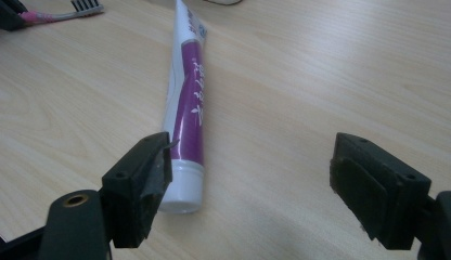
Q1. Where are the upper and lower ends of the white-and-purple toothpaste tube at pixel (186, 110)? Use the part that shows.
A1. (188, 1) and (184, 212)

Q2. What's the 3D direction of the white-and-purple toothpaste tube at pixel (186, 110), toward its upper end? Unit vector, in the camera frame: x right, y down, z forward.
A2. x=-0.07, y=-0.84, z=0.53

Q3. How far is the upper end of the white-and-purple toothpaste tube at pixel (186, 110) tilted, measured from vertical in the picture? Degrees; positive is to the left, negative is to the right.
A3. -1

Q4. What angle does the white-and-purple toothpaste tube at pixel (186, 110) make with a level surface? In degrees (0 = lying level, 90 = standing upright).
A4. 2°

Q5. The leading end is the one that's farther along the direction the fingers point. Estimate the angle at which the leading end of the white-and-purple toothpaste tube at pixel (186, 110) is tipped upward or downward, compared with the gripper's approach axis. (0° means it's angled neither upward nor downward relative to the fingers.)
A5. 40° upward

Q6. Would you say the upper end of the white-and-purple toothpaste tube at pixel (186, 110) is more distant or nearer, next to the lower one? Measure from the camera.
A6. more distant

